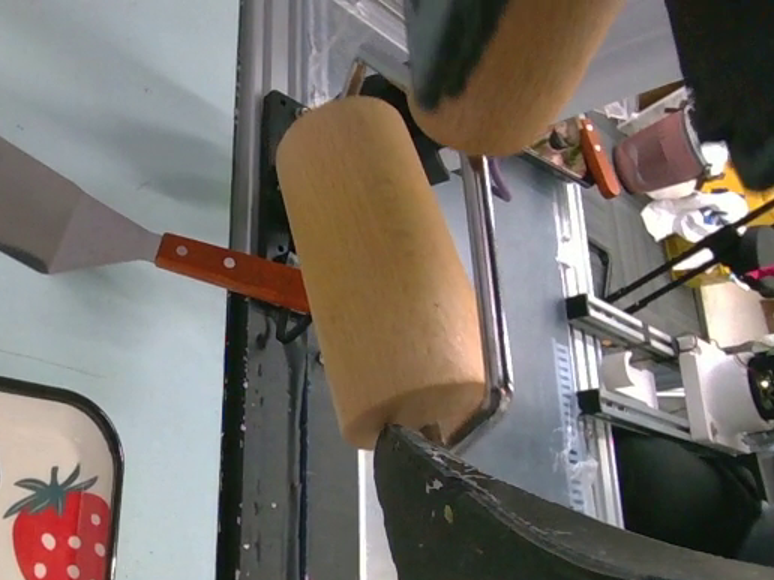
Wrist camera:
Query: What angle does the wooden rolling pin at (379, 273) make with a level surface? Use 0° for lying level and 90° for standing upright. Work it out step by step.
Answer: Ends: lower (427, 440); upper (330, 102)
Axis, upper to lower (right, down, forward): (0.24, 0.83, -0.51)
Up: (0.76, -0.29, -0.58)
Result: 14 degrees
